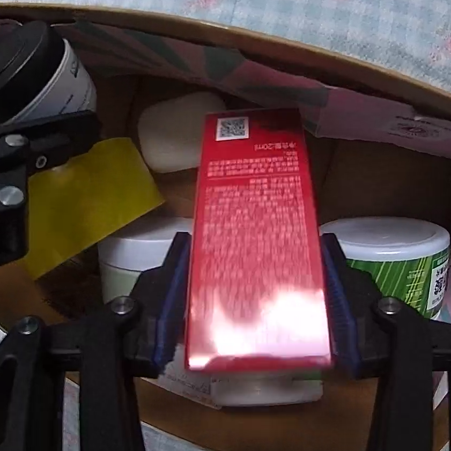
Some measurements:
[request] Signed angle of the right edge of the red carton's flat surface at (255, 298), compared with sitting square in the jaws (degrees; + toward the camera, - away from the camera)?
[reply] 1
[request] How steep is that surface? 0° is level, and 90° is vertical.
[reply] 32 deg
